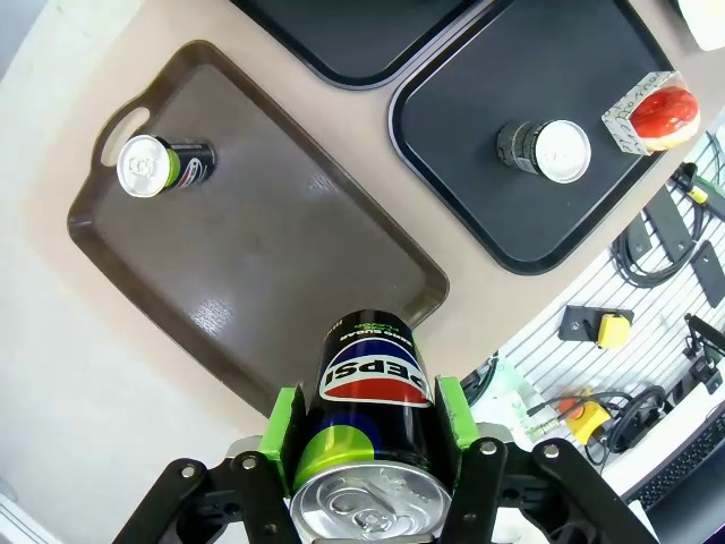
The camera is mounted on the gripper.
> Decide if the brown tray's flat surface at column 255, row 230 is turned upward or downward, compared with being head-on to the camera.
Downward.
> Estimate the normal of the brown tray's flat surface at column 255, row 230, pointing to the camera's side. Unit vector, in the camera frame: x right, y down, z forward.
[0.00, 0.34, -0.94]
